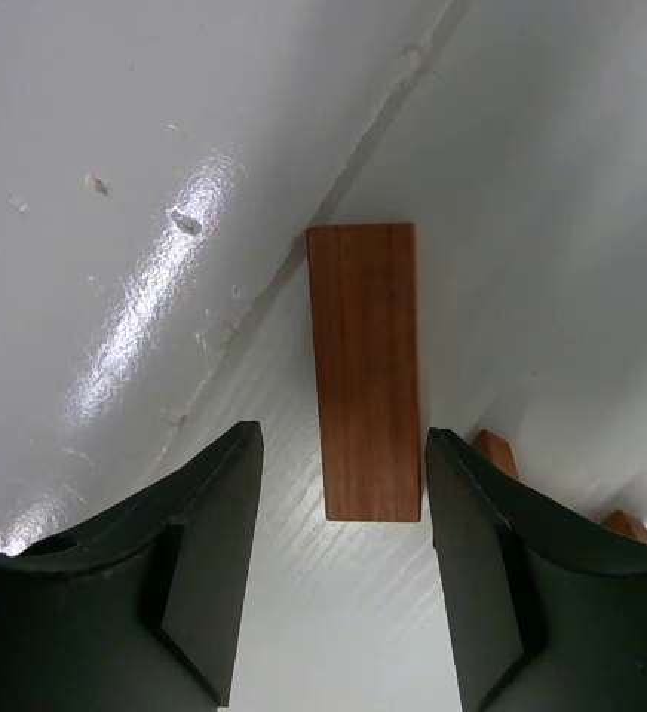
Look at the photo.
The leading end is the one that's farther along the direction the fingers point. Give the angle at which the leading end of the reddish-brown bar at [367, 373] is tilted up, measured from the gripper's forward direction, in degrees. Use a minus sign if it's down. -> 53
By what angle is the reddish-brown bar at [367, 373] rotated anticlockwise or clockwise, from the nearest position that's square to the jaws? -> 3 degrees anticlockwise
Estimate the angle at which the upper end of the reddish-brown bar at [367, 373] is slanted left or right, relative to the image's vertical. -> 2 degrees left
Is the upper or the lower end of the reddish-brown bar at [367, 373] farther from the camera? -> the lower end
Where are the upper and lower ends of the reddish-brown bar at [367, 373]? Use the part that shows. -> [362, 223] and [372, 524]
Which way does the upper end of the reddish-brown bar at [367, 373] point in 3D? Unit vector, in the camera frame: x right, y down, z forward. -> x=-0.05, y=-0.98, z=-0.20
